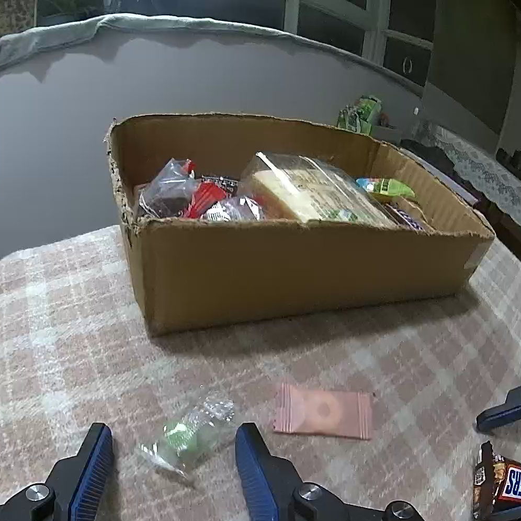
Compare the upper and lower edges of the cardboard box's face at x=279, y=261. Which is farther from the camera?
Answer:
The lower edge
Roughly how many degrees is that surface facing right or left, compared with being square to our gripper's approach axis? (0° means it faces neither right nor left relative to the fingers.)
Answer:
Right by 13°
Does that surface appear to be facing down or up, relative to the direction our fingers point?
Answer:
Down
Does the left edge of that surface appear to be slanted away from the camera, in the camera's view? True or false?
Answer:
False
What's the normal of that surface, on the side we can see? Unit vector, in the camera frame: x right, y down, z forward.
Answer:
[0.33, 0.68, -0.65]
